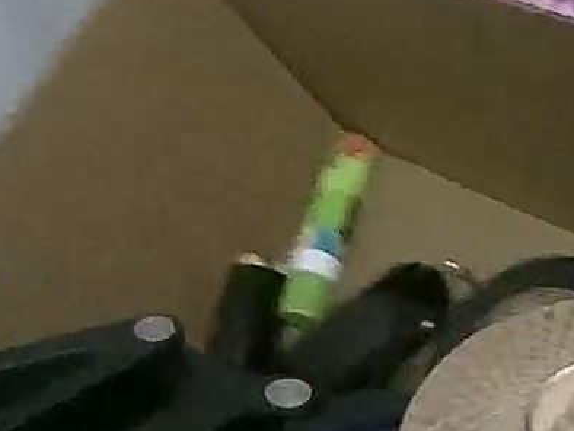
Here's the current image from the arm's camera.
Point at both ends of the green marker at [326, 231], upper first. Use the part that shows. [359, 135] and [295, 327]
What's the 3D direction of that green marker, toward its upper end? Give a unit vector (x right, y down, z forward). [0.32, -0.89, 0.34]
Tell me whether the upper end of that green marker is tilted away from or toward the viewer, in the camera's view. Away from the viewer
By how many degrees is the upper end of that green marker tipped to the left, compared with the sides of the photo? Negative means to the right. -19
